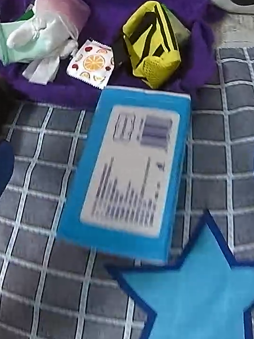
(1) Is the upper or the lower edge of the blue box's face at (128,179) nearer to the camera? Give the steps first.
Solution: Normal (right, down, forward): (-0.11, -0.34, -0.93)
Result: Lower.
